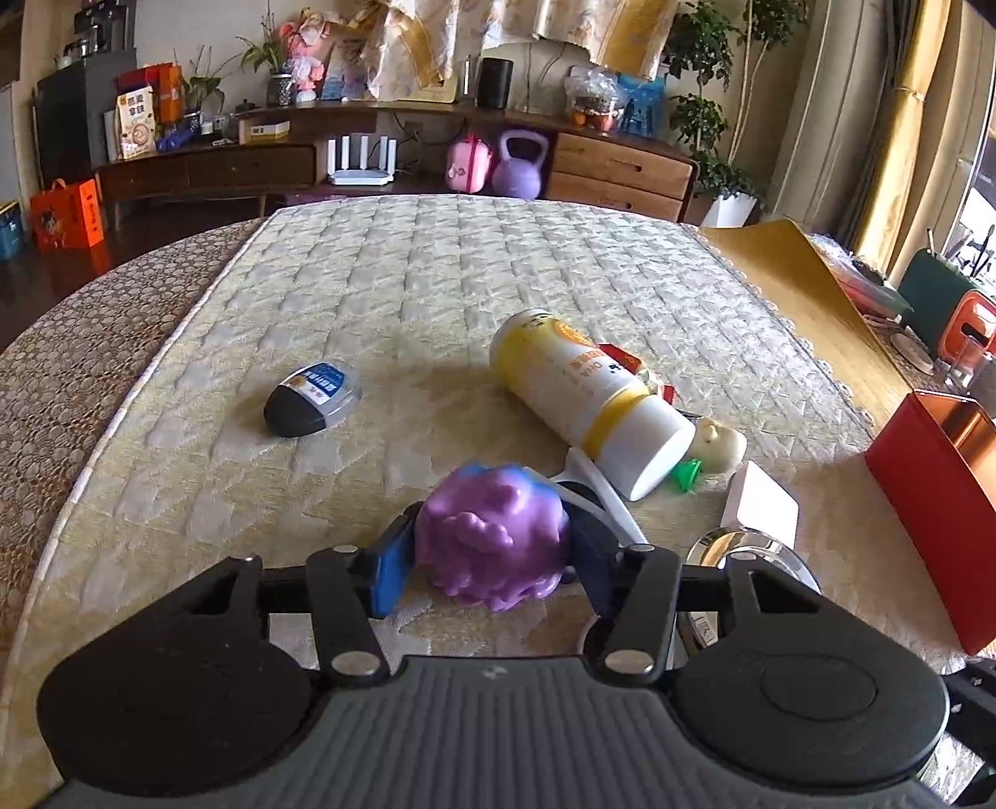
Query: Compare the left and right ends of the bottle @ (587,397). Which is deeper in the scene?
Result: The left end
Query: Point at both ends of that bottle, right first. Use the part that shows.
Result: (671,471) and (500,326)
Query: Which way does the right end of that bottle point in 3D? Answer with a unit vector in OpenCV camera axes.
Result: (0.59, 0.58, -0.55)
